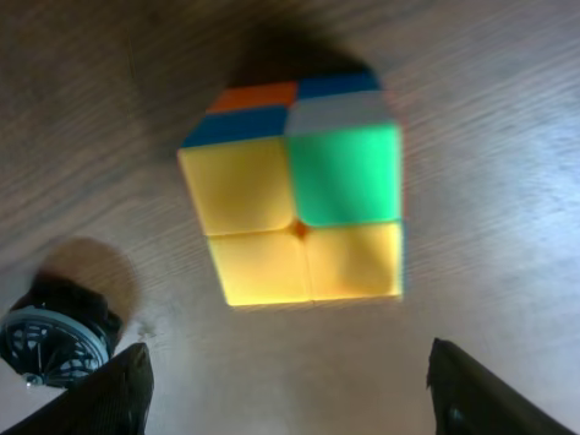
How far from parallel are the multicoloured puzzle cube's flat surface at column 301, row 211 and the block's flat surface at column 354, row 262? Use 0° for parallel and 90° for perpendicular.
2 degrees
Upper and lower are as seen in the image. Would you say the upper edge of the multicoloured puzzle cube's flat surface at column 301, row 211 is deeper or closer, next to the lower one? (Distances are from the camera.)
closer
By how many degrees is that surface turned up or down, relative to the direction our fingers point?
7 degrees down
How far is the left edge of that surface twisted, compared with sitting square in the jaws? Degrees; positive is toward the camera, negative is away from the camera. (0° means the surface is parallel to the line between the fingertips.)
-7
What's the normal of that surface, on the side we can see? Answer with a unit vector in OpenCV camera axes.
(-0.10, 0.51, -0.85)
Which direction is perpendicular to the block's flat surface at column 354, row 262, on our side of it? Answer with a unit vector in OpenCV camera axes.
(-0.08, 0.53, -0.84)
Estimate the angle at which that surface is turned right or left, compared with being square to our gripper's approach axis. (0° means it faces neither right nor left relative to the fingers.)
6 degrees left
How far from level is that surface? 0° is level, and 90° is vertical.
1 degree
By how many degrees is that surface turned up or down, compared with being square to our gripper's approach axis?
8 degrees down
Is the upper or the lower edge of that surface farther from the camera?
the lower edge
